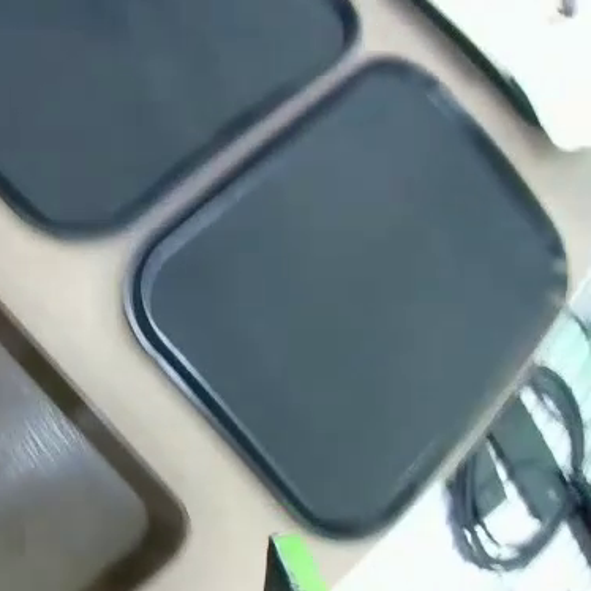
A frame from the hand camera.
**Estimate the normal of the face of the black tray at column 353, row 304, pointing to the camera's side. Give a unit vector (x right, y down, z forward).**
(0.35, -0.18, -0.92)

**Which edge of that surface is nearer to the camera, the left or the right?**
left

